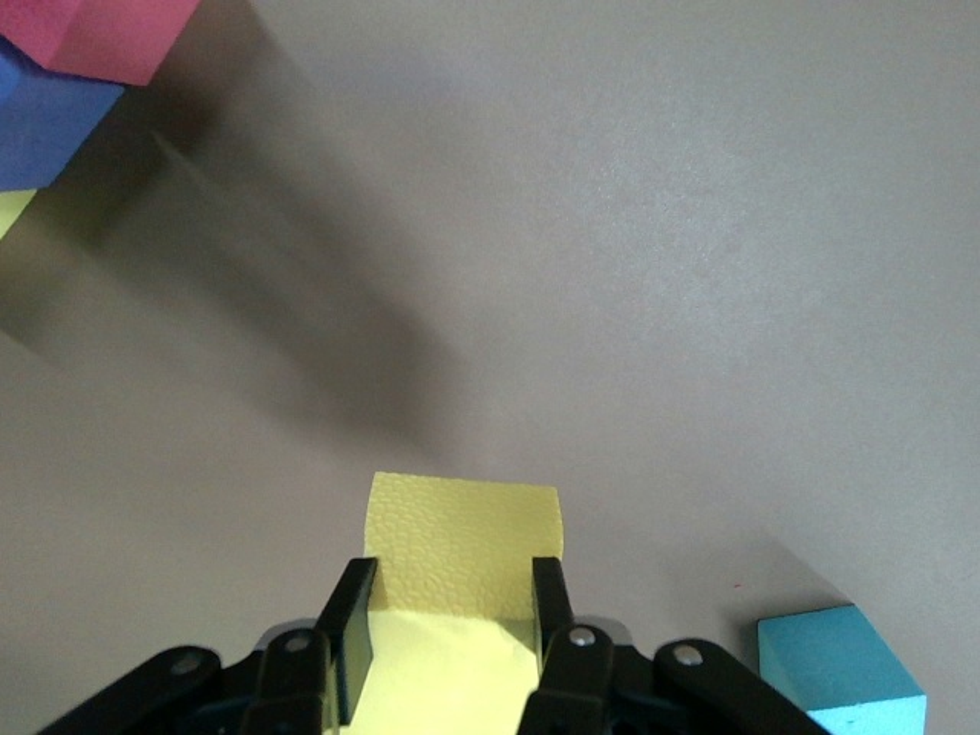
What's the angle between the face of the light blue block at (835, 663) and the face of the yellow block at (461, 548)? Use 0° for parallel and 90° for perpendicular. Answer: 20 degrees.
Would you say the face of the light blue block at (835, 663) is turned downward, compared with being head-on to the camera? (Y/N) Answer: N
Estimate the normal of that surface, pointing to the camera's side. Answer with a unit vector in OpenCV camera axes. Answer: (-0.22, -0.89, -0.39)
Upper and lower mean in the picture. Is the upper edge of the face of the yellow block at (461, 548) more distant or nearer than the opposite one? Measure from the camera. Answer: More distant.
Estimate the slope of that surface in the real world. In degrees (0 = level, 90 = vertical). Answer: 80 degrees.
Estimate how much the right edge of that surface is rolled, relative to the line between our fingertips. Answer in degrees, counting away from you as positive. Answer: 6
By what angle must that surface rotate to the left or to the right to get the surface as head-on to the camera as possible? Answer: Turn it left by 5 degrees.
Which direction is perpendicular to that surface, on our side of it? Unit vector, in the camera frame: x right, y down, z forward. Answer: (0.10, -0.85, -0.51)
